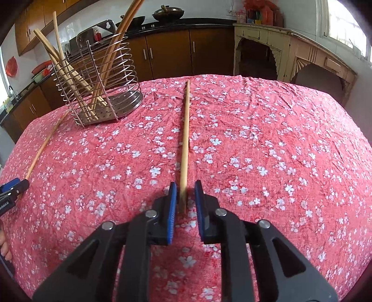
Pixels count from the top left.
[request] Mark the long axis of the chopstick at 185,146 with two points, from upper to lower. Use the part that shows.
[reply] 188,79 and 182,212
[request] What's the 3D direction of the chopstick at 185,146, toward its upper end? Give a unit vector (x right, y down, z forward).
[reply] [0.03, -0.77, 0.64]
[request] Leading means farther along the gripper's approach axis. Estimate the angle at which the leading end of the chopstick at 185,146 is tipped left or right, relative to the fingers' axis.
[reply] 2 degrees right
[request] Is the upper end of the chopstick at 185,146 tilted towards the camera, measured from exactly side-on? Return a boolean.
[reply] False
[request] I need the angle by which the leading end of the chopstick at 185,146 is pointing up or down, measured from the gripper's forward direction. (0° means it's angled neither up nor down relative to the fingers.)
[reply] 36 degrees up
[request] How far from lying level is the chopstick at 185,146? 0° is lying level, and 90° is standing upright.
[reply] 0 degrees
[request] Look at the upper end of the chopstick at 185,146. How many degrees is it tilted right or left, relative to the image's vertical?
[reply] 3 degrees right
